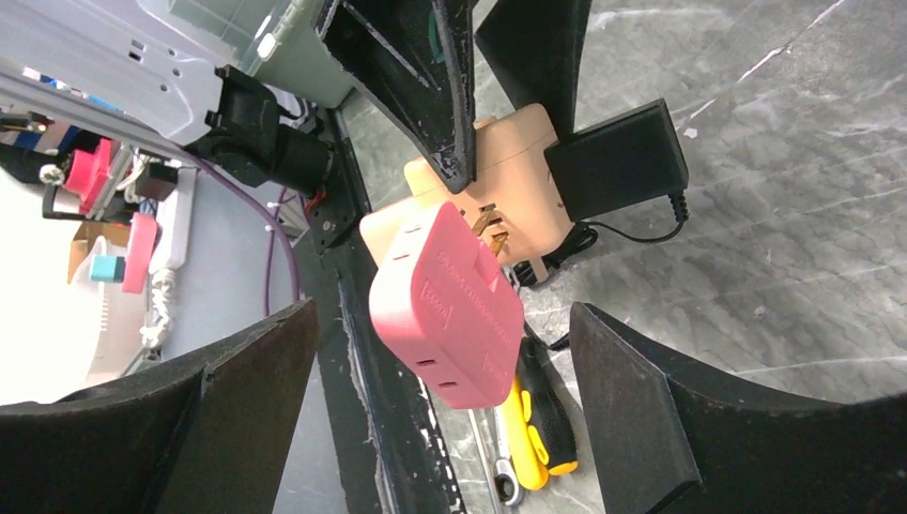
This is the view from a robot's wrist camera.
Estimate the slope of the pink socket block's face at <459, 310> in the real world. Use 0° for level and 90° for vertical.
86°
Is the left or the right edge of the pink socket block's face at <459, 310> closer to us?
the left edge
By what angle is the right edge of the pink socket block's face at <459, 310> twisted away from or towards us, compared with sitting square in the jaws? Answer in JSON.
{"direction": "away", "degrees": 55}
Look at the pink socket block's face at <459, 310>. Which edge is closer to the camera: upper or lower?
the lower edge
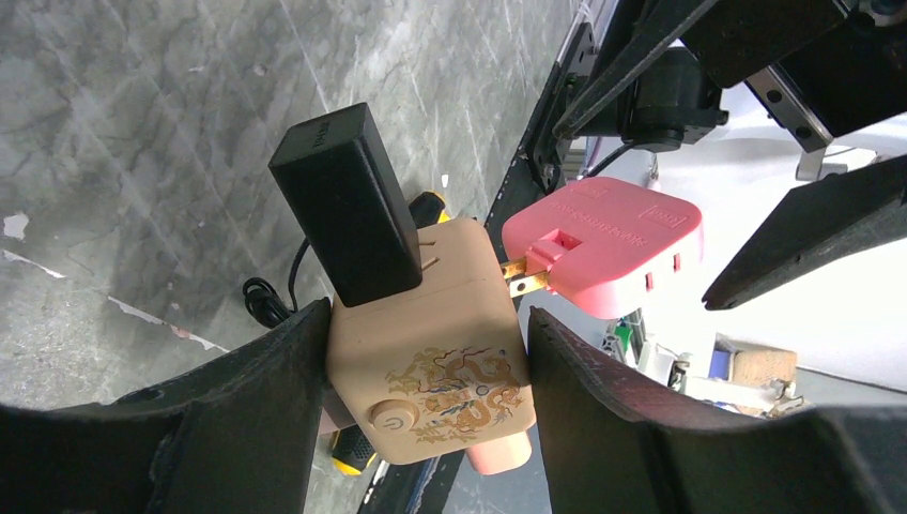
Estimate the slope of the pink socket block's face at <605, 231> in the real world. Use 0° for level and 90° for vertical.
86°
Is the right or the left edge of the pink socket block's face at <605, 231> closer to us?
the right edge
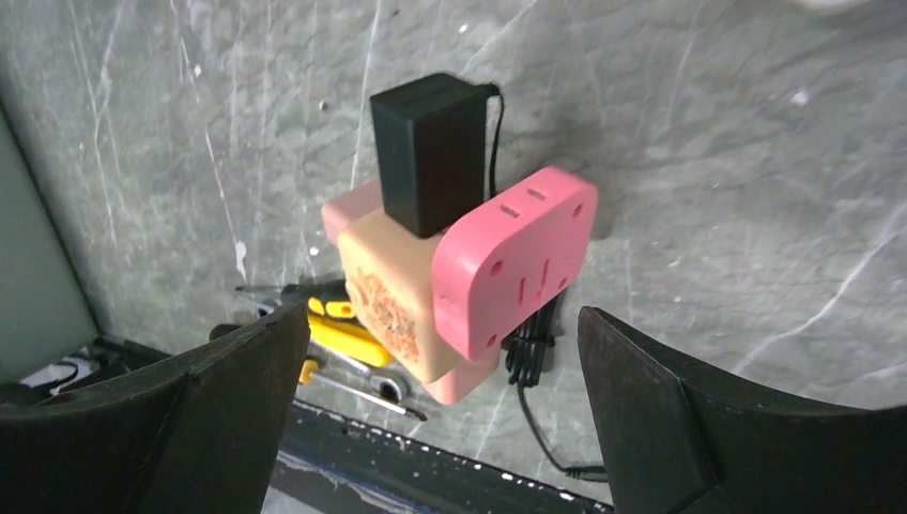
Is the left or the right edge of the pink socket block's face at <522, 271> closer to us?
the left edge
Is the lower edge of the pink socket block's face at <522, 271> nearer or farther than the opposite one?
farther
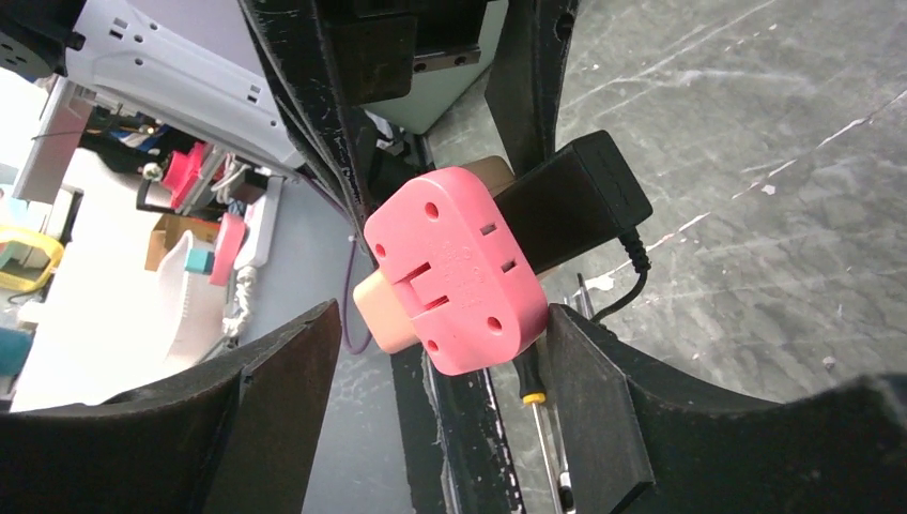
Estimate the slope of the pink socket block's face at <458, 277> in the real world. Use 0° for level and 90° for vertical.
37°
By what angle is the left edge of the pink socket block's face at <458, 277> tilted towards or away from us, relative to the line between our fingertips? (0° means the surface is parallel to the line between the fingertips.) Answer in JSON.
{"direction": "away", "degrees": 40}
